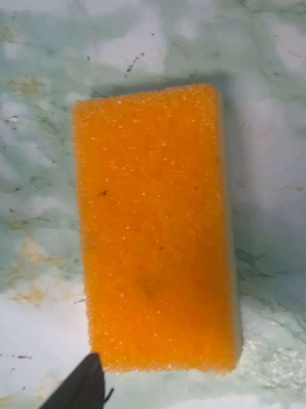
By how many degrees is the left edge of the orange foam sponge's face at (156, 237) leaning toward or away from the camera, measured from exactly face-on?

20° away.

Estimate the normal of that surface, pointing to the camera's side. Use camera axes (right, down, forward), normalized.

x=-0.34, y=0.06, z=-0.94

